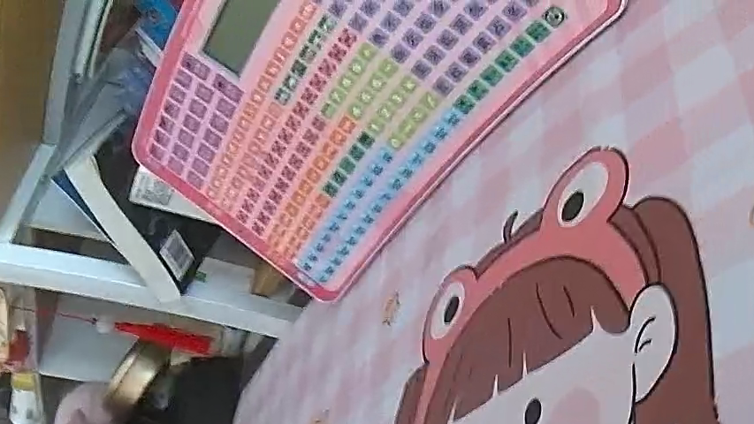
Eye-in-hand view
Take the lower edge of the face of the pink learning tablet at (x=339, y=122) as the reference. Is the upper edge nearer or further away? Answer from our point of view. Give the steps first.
Normal (right, down, forward): x=-0.49, y=0.46, z=-0.74
Result: nearer

